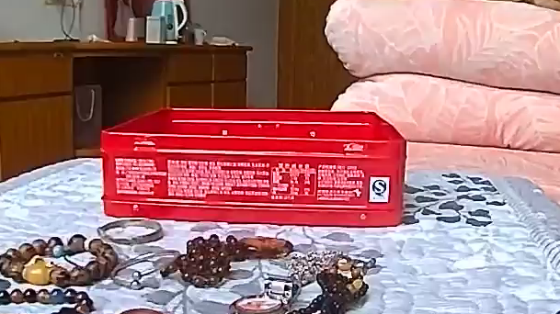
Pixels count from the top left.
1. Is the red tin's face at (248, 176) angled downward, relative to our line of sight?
Yes
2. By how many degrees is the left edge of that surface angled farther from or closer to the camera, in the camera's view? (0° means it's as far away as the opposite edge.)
Farther from the camera by 6°
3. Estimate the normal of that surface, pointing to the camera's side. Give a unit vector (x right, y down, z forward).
[-0.05, 0.16, -0.99]
